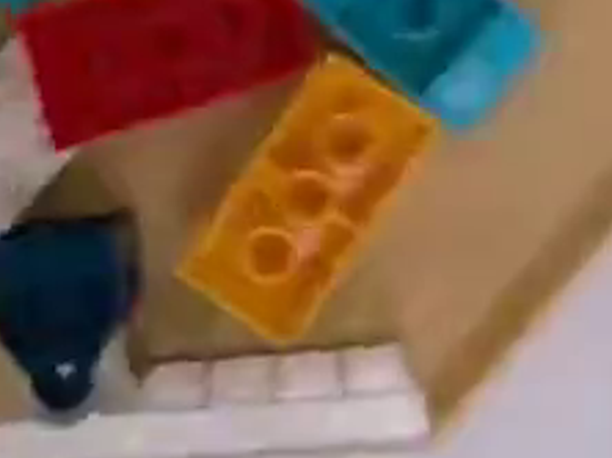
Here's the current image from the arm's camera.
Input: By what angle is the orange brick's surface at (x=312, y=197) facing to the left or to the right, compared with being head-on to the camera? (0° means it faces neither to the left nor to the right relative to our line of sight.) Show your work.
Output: Normal (right, down, forward): x=0.00, y=0.26, z=-0.96
Result: 0 degrees
